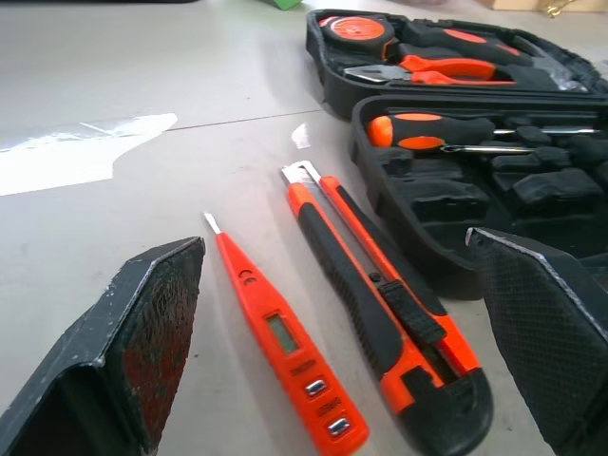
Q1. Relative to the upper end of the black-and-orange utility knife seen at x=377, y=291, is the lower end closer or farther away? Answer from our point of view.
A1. Closer

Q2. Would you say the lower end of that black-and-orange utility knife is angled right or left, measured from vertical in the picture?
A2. Right

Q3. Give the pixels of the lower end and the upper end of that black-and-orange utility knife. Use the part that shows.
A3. x=478, y=446 and x=292, y=162

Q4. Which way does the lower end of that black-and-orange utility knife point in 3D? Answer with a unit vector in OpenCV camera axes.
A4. x=0.39, y=0.67, z=-0.63

